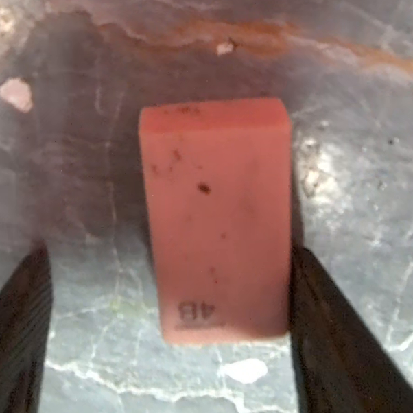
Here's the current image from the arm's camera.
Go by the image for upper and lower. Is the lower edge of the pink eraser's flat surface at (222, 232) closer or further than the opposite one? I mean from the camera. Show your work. Normal (right, down, forward): [0.10, 0.62, -0.78]
Result: Further.
